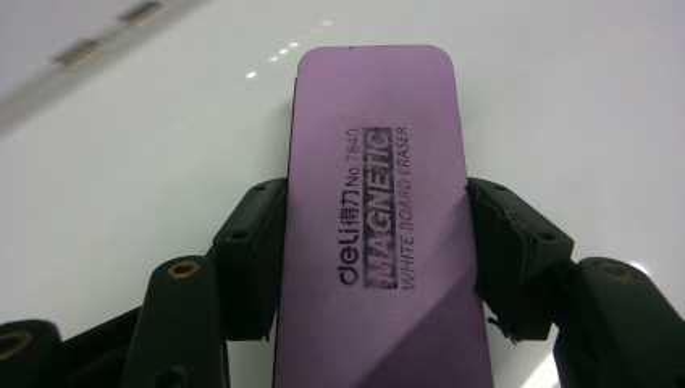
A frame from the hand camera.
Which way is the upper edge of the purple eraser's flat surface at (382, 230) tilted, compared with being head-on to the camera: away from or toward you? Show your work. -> Normal (right, down, forward): (-0.04, -0.35, -0.93)
Result: Away.
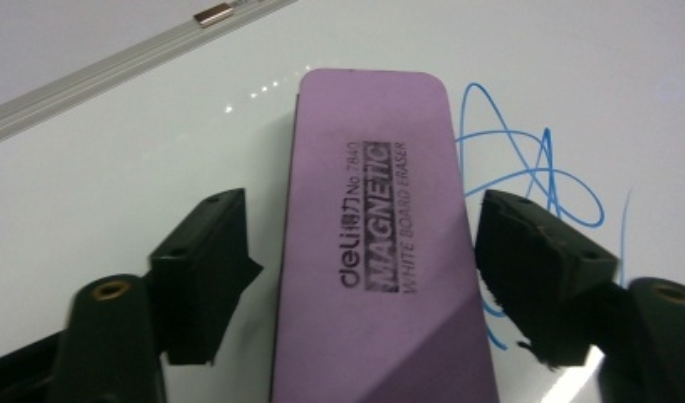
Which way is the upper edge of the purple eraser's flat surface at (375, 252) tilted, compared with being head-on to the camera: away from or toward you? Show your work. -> Normal (right, down, forward): (0.07, -0.49, -0.87)
Result: Away.
